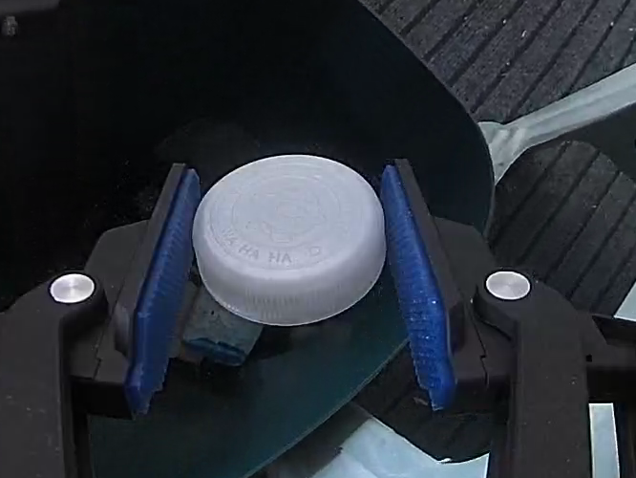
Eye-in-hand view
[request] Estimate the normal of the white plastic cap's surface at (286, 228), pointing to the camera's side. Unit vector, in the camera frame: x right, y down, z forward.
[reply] [-0.01, -0.55, -0.84]
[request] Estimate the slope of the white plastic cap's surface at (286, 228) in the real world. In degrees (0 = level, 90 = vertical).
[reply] 30°
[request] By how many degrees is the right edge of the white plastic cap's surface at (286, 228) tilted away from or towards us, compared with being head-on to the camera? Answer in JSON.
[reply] {"direction": "towards", "degrees": 4}
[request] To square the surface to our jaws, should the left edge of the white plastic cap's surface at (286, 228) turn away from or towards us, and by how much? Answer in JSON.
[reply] {"turn": "towards", "degrees": 3}
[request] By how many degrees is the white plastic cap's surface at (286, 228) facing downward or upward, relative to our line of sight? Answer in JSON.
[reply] {"direction": "up", "degrees": 34}
